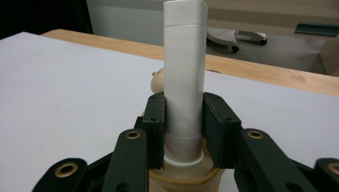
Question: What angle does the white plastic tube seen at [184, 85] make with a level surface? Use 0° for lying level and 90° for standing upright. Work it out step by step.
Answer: Ends: lower [183, 166]; upper [186, 0]
Axis, upper to lower (right, down, forward): x=0.01, y=0.97, z=0.25
Up: x=-0.04, y=-0.76, z=-0.65
Result: 64°

